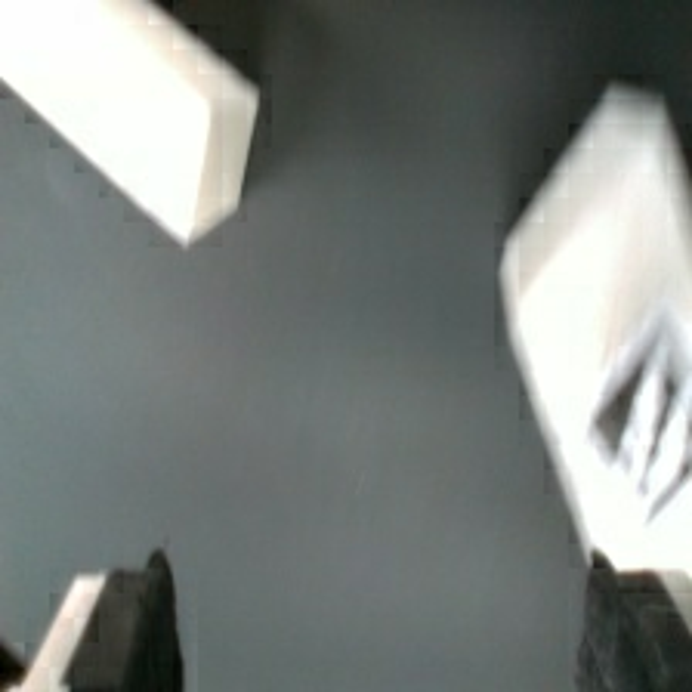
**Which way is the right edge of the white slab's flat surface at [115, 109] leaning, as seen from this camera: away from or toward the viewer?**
toward

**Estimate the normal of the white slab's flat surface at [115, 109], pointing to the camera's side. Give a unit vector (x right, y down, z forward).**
(-0.22, 0.31, -0.92)

